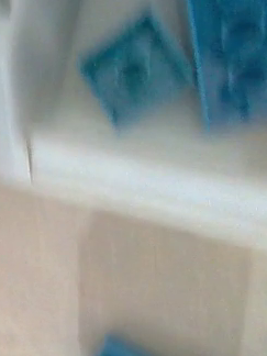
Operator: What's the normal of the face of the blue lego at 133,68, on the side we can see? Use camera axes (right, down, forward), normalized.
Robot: x=-0.06, y=-0.03, z=-1.00
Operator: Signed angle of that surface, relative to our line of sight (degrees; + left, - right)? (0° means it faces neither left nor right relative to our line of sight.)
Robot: 4
